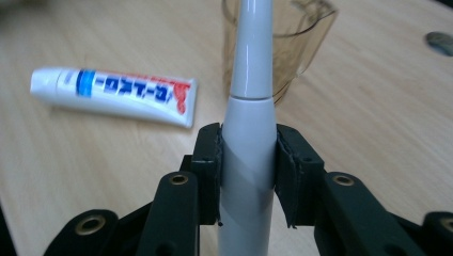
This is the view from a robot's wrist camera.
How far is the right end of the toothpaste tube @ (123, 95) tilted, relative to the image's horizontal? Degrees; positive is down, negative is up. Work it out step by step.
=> Ends: right (194, 105); left (30, 82)
Result: 8
